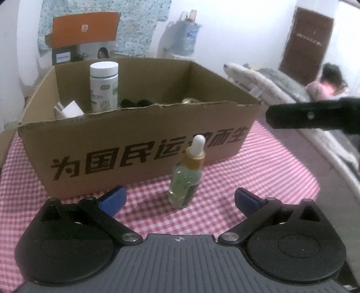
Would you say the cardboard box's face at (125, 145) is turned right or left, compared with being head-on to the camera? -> right
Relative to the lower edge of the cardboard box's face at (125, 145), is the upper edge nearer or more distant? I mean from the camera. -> nearer
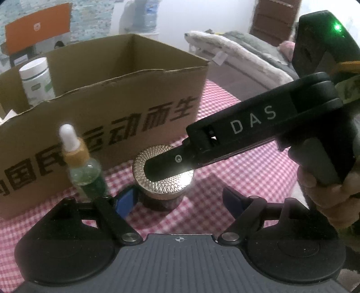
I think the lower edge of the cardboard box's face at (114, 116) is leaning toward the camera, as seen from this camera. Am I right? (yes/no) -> no
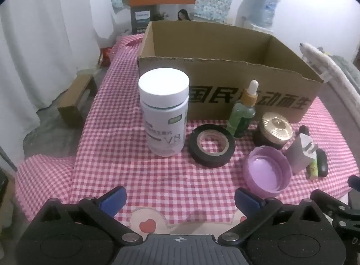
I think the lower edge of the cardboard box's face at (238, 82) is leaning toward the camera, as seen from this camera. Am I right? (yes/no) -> no
